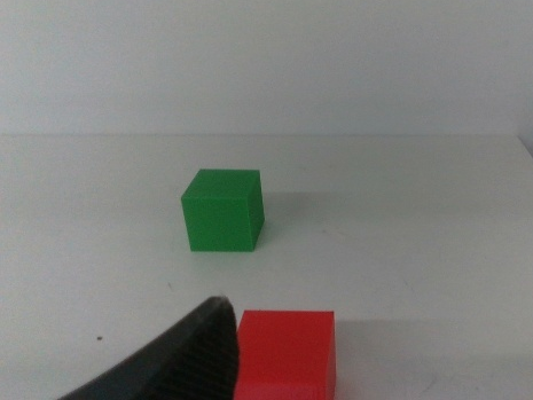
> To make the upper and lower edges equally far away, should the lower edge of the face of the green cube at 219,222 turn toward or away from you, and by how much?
Turn it toward me by 35 degrees.
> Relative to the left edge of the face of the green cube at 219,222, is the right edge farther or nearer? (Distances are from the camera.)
Nearer.
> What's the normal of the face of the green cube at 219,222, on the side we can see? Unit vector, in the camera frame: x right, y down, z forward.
(-0.17, 0.53, -0.83)
